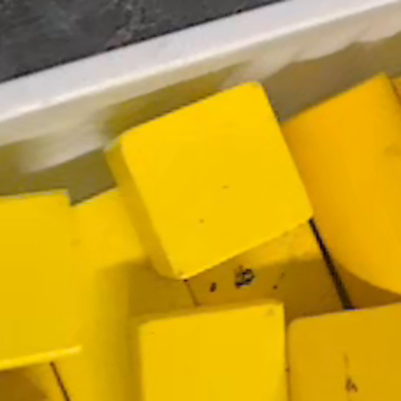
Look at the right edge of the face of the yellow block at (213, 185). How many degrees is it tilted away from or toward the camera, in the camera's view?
Away by 10°
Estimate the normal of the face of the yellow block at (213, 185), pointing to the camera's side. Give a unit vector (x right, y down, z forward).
(0.16, -0.03, -0.99)
